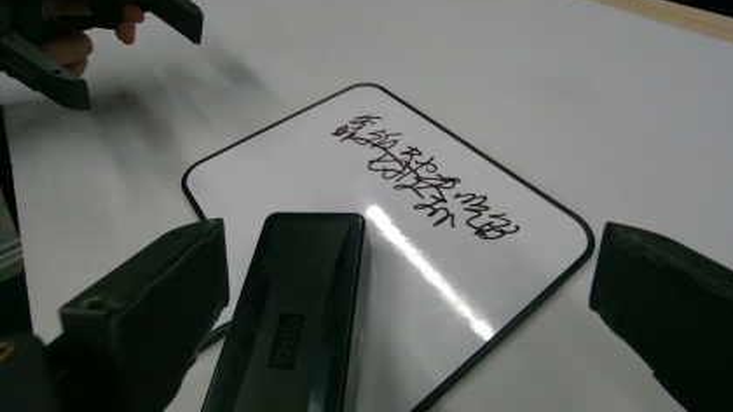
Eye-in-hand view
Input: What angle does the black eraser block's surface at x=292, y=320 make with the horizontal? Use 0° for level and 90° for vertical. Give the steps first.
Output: Normal (right, down, forward): [-0.10, -0.64, -0.76]
Up: [-0.09, -0.64, -0.76]
Result: 1°.
